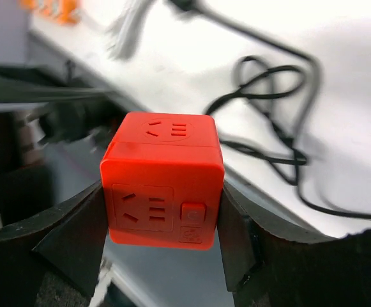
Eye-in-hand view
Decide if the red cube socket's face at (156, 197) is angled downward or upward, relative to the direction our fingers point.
up

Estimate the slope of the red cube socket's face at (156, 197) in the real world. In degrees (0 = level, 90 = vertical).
30 degrees

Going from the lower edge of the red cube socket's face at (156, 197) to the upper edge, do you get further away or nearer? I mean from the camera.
nearer

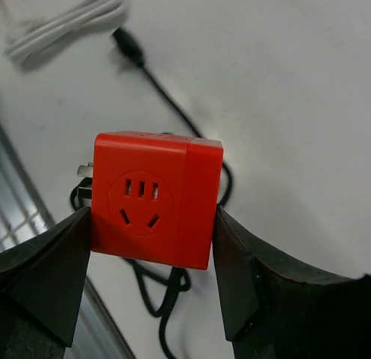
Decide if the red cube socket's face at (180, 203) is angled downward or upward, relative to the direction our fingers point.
up

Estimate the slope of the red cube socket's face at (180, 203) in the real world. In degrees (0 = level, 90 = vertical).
19 degrees

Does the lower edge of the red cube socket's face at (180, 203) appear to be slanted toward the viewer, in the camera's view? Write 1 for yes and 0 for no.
0

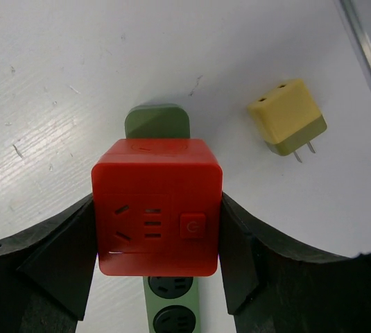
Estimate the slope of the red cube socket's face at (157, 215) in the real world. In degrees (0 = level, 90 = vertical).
5 degrees

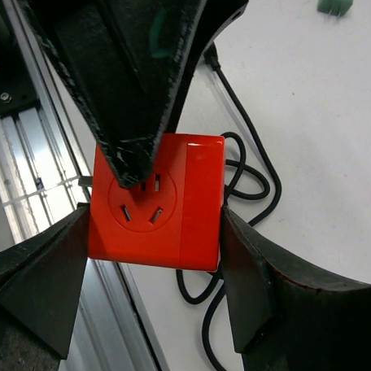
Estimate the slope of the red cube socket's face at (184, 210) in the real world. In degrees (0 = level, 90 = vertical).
17 degrees

